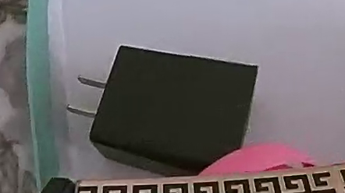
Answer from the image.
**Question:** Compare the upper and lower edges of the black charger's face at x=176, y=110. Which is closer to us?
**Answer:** Lower

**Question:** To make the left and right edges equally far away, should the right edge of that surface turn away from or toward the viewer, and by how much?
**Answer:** Turn it away from the viewer by 8 degrees

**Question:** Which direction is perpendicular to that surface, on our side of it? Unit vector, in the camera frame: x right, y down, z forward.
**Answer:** (-0.14, -0.35, -0.93)

